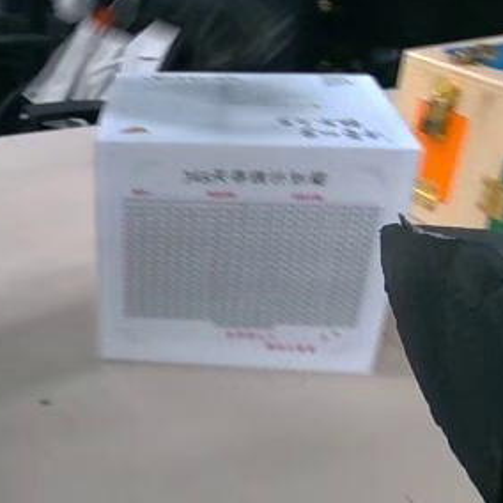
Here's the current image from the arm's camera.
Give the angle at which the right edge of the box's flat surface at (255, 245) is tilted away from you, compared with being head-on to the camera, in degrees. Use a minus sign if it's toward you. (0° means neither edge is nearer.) -2
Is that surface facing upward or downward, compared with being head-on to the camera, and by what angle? 25 degrees downward
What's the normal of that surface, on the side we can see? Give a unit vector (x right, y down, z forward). (-0.05, 0.42, -0.90)
